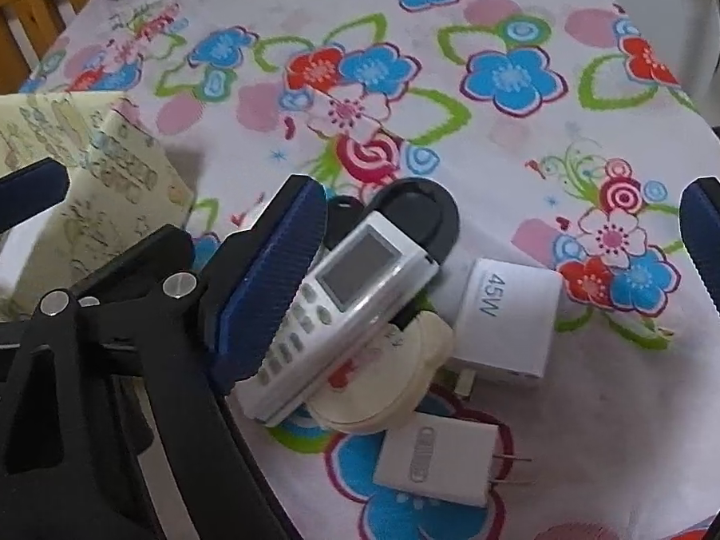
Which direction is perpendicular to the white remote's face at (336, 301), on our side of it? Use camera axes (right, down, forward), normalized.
(-0.52, -0.50, -0.69)
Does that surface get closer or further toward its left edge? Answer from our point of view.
further
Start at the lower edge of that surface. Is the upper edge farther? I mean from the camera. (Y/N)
Y
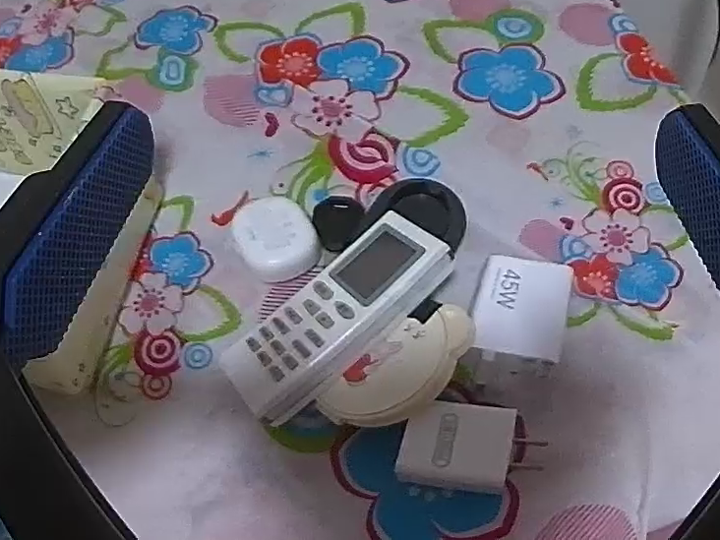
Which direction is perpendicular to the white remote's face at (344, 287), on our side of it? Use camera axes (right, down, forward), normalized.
(-0.41, -0.56, -0.72)
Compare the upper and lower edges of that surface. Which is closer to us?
the lower edge
